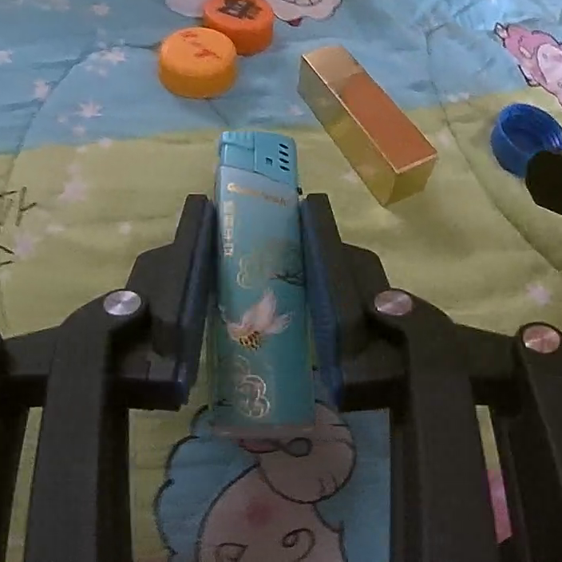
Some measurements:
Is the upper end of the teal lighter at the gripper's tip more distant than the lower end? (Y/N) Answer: Y
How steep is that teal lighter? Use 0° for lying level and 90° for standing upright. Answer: 7 deg
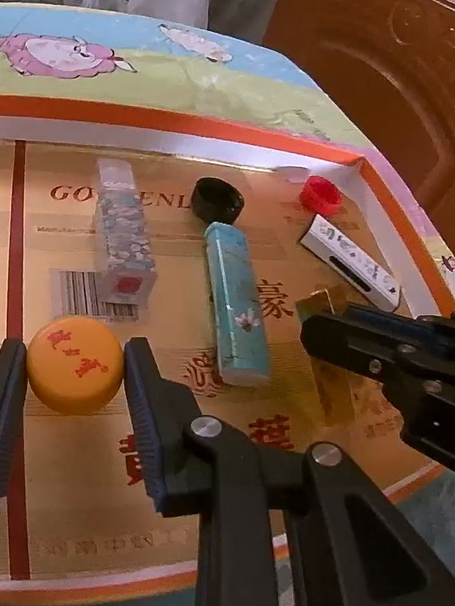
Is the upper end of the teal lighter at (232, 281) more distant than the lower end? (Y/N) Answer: Y
